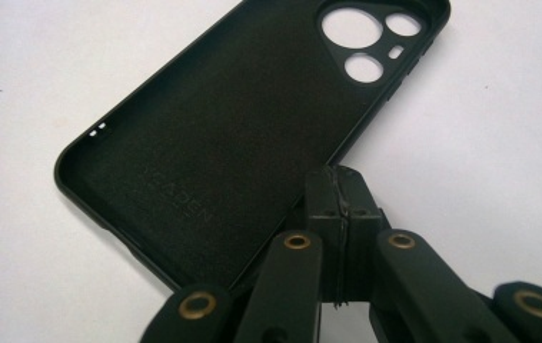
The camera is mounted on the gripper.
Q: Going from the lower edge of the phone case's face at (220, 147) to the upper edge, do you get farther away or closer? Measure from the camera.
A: farther away
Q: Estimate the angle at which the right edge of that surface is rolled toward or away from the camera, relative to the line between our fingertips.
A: 4 degrees away from the camera
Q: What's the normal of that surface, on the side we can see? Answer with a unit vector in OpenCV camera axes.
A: [-0.01, -0.38, -0.93]
